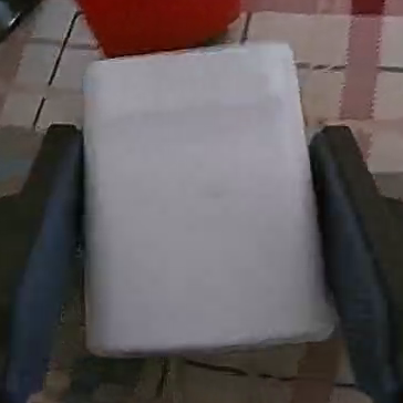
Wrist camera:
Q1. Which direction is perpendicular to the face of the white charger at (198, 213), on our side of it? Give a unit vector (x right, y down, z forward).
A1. x=-0.09, y=-0.28, z=-0.96

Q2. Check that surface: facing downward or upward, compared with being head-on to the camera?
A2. up

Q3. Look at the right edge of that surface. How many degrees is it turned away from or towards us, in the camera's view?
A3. 5° towards

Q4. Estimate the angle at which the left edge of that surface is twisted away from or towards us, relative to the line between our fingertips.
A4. 6° away

